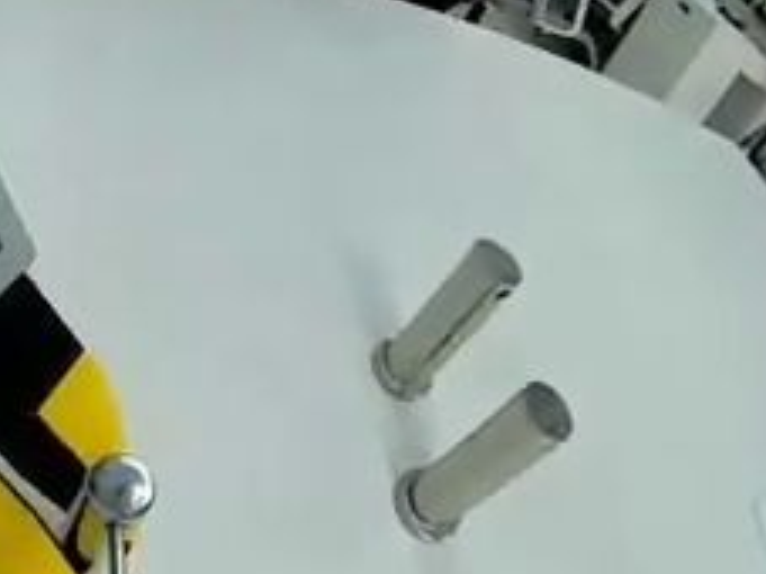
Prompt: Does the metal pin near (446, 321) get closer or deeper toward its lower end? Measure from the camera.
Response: Deeper.

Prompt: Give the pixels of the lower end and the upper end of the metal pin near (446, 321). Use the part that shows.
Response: (384, 388) and (505, 252)

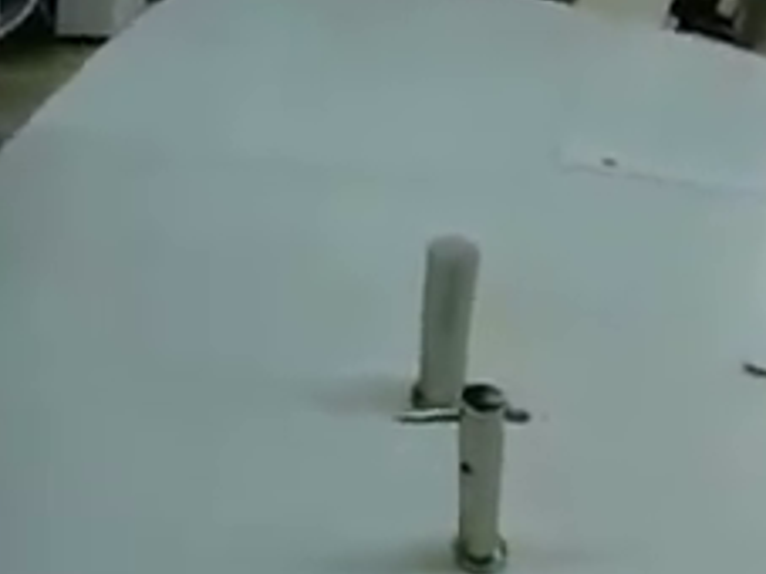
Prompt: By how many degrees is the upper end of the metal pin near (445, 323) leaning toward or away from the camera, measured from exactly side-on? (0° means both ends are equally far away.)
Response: Toward the camera by 33 deg.

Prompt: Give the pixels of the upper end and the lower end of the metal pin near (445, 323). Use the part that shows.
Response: (455, 237) and (440, 409)

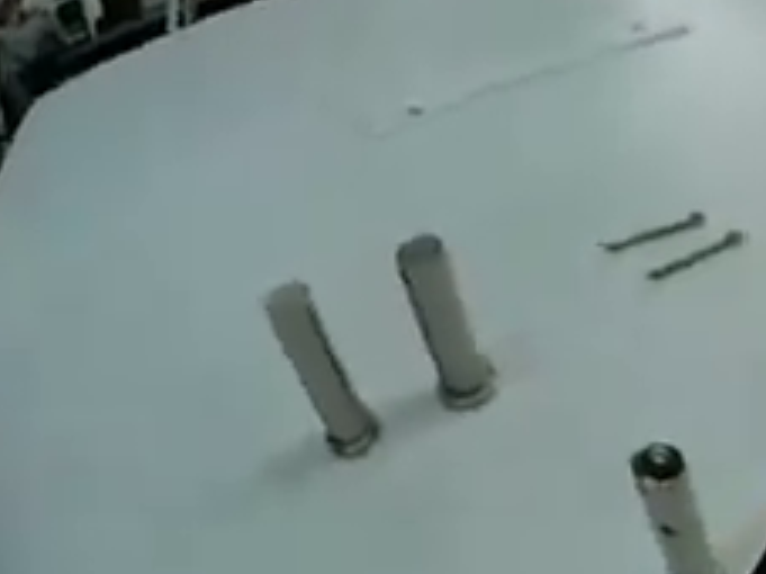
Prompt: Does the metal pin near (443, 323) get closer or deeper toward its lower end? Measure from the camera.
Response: Deeper.

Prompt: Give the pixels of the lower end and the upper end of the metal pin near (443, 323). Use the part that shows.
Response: (476, 407) and (415, 237)

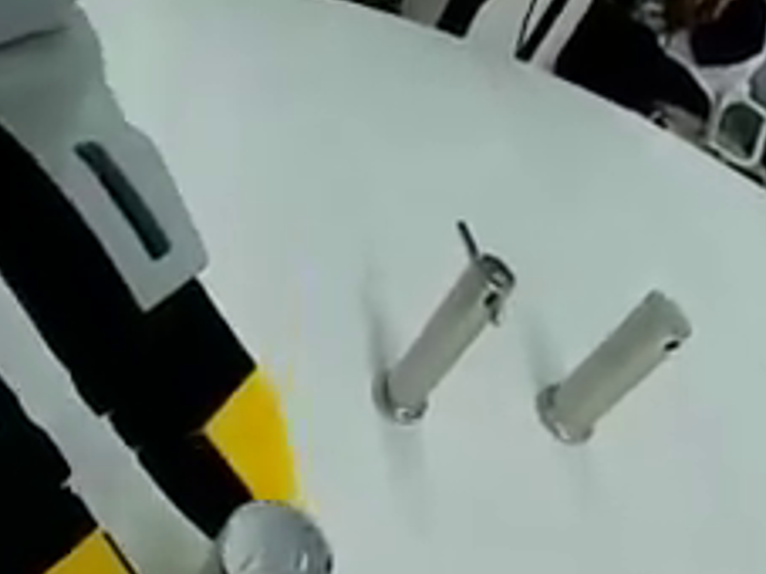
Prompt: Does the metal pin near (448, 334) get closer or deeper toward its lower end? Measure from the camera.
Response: Deeper.

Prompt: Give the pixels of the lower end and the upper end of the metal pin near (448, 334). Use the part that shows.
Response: (386, 412) and (509, 256)

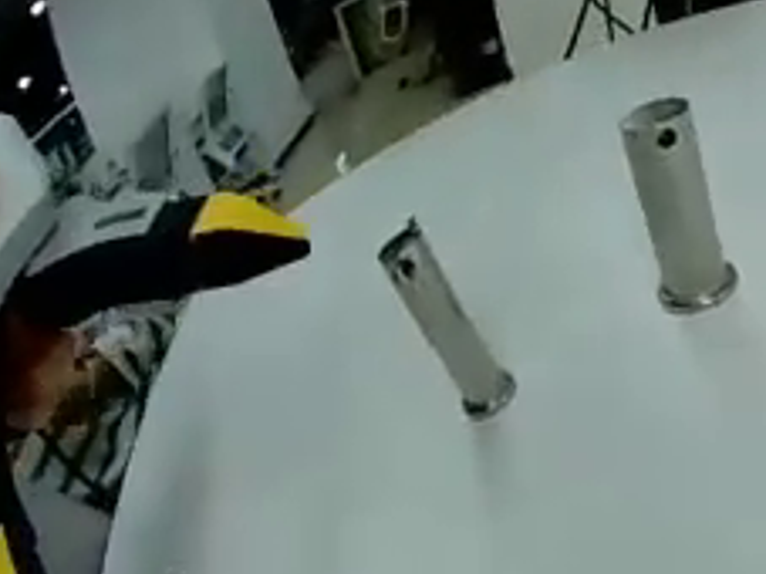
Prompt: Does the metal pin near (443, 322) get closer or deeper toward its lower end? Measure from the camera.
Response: Deeper.

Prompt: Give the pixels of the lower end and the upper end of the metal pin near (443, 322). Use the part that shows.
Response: (500, 409) and (391, 234)

